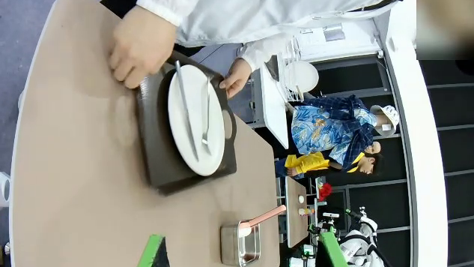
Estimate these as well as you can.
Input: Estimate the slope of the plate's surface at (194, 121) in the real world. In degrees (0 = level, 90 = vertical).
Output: 7 degrees
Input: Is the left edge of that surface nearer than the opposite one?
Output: yes
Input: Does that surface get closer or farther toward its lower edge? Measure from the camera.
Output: closer
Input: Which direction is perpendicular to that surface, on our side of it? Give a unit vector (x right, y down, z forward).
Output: [0.88, -0.13, -0.46]
